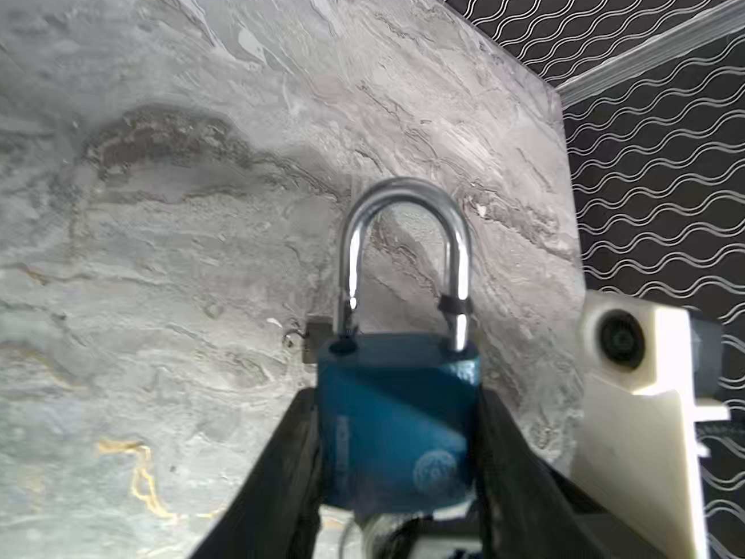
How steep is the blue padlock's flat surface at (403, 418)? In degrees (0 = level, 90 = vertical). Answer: 42 deg
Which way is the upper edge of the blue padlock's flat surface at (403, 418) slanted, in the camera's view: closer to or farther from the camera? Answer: closer
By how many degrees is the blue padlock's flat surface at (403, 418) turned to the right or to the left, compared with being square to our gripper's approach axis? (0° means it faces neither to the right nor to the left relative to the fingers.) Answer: right by 1 deg
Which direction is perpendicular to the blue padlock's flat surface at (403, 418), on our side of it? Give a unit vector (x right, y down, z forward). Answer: x=-0.05, y=0.17, z=-0.98
